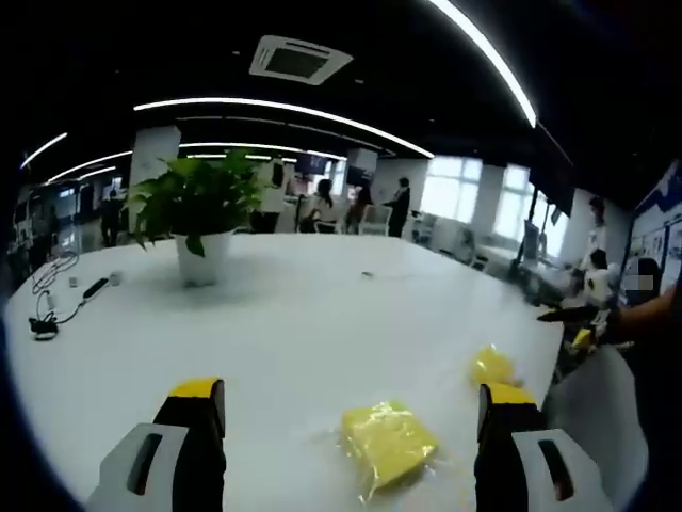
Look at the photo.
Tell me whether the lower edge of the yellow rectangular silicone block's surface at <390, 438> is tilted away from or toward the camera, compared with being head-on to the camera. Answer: toward
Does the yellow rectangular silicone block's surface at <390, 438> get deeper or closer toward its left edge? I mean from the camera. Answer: closer
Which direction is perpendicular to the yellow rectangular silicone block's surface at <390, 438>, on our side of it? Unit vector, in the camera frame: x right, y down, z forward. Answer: x=0.13, y=-0.95, z=-0.27
